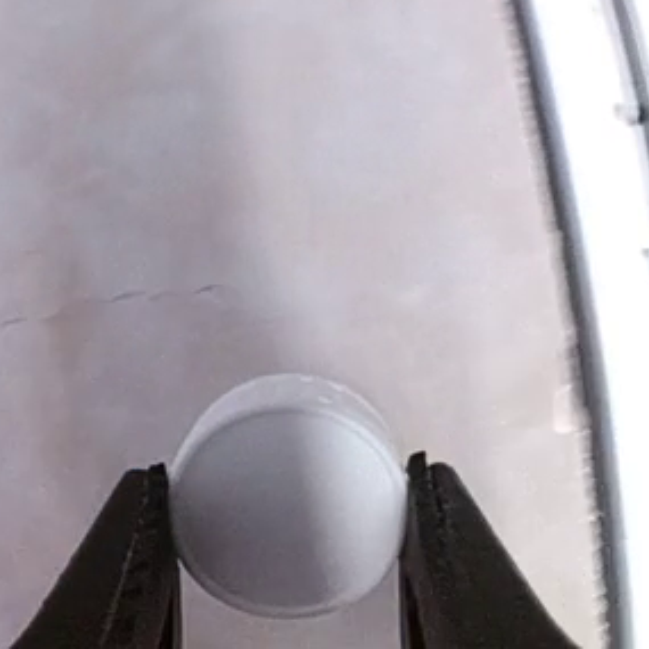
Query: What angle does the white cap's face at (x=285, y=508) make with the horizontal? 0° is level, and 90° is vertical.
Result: 11 degrees
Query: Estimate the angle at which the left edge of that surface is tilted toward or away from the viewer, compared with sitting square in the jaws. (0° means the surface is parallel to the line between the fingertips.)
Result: 1 degree away from the viewer
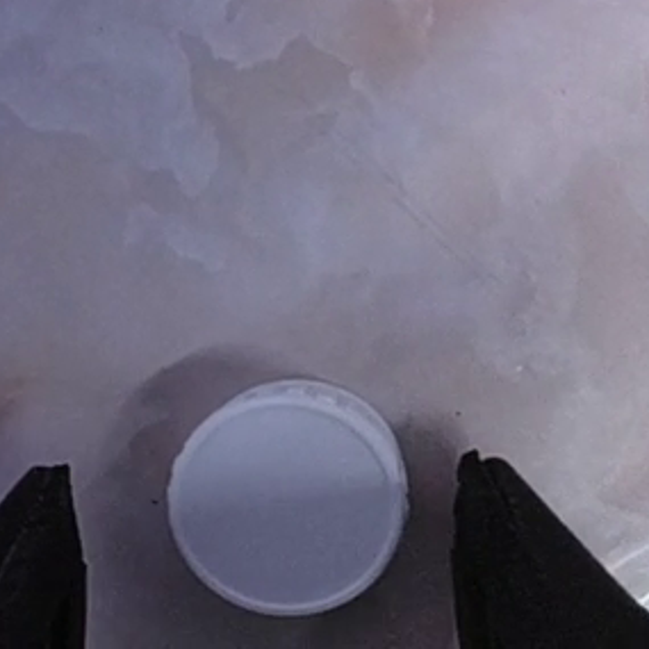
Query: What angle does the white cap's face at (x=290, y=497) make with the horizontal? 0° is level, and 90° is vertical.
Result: 5 degrees
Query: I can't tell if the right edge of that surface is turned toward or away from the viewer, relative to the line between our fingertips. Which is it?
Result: toward the viewer
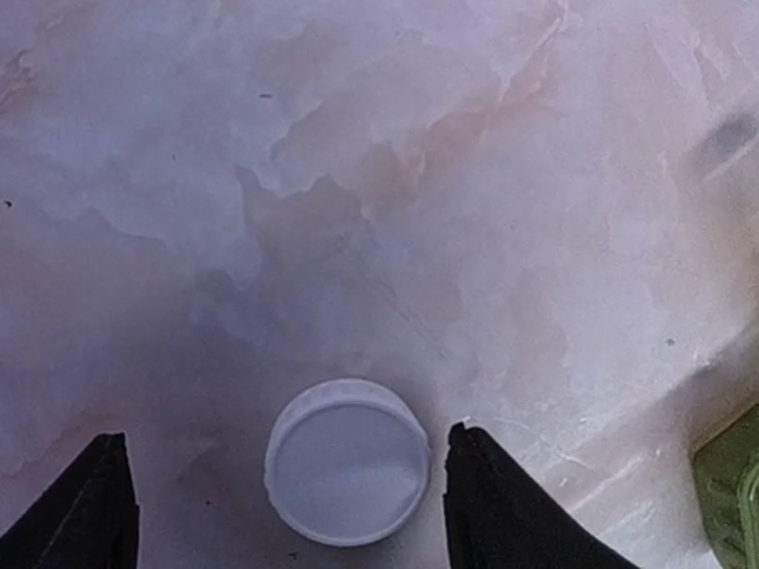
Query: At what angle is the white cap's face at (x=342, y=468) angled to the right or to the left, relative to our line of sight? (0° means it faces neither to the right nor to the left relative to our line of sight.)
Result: 6 degrees to the right
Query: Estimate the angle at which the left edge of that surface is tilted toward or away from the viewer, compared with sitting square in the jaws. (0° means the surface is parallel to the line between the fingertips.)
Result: 1 degree toward the viewer
